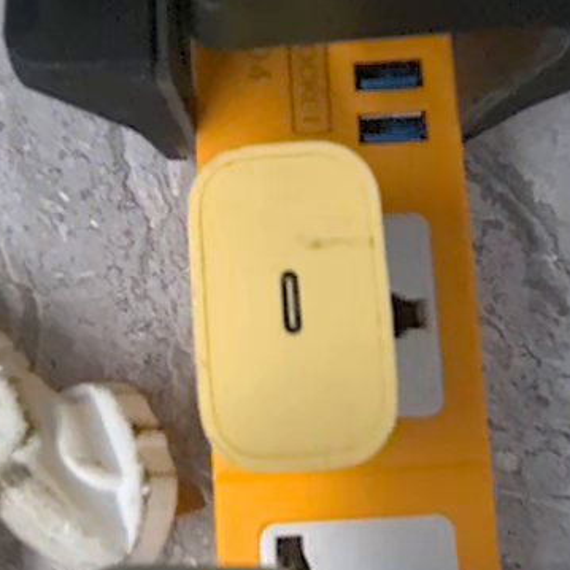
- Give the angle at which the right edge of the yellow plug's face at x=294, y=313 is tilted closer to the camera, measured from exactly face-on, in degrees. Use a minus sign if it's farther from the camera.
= -4
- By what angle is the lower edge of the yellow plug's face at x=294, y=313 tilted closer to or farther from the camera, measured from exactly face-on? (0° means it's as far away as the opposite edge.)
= 3 degrees closer
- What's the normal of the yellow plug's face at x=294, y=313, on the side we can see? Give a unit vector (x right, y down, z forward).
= [0.06, -0.07, -1.00]
